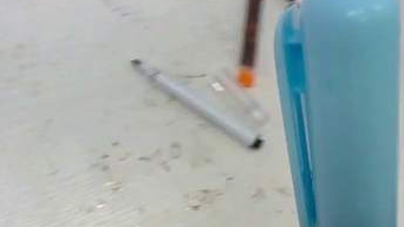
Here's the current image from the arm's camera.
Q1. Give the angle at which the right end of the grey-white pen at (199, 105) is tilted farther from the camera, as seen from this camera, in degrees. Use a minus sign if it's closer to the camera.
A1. -6

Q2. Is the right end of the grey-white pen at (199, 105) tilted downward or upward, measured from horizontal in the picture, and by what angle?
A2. 33 degrees down

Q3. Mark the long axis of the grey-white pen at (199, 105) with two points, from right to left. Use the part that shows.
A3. (261, 145) and (131, 61)

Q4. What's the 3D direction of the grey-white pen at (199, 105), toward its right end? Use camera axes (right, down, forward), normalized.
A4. (0.84, 0.53, -0.10)

